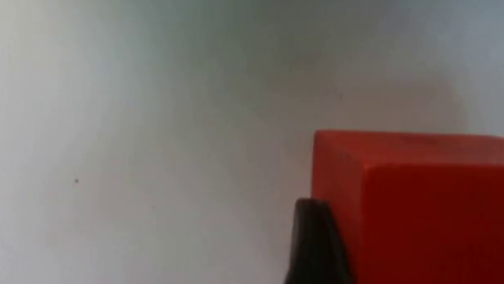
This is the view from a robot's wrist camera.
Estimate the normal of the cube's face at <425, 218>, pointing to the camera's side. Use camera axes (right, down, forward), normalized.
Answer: [0.09, -0.01, -1.00]
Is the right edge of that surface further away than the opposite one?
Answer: Yes
